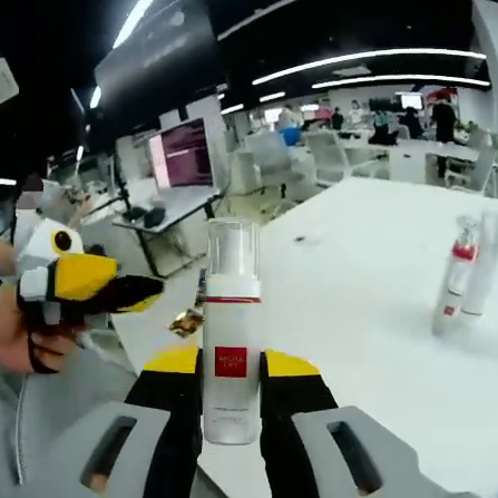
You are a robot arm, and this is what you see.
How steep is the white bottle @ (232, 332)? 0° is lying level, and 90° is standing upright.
47 deg

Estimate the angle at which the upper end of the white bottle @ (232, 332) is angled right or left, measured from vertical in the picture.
1 deg right

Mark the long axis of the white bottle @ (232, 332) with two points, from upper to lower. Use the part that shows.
(234, 218) and (229, 444)

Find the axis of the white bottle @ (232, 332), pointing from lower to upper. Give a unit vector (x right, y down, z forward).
x=0.00, y=-0.97, z=0.24

